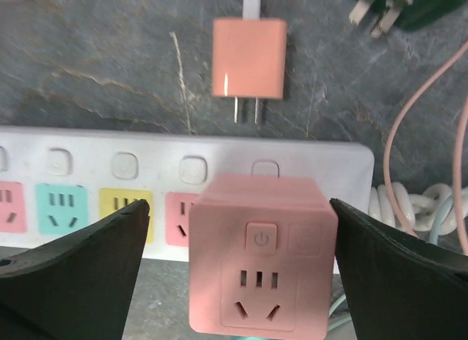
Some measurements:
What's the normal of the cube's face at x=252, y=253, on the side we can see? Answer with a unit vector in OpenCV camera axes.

x=-0.08, y=0.14, z=-0.99

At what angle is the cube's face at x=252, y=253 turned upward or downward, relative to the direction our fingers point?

42 deg upward

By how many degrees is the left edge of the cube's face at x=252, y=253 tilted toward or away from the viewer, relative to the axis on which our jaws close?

3 deg away from the viewer

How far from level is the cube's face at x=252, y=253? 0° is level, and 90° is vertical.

2 deg

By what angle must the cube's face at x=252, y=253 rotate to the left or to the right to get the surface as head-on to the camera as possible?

Turn it 2 deg to the right

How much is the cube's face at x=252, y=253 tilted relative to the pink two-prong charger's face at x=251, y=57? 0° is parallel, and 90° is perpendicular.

2 deg

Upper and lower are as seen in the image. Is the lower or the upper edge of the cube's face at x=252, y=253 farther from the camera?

The lower edge

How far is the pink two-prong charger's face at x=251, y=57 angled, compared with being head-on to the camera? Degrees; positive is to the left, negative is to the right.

3

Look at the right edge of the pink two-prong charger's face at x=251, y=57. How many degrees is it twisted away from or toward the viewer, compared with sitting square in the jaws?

4 deg toward the viewer

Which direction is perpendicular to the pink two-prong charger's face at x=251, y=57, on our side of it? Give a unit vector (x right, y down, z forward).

x=-0.10, y=0.18, z=-0.98

